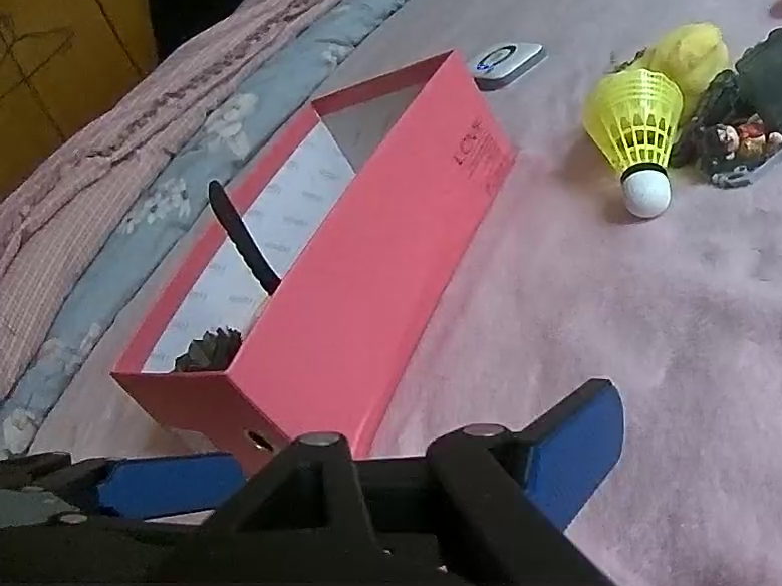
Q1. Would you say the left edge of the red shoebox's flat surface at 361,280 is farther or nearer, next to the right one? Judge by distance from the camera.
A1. nearer

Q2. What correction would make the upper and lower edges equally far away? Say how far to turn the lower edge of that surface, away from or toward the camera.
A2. turn it away from the camera by 8 degrees

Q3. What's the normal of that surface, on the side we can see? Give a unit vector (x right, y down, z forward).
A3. [0.68, -0.09, -0.73]

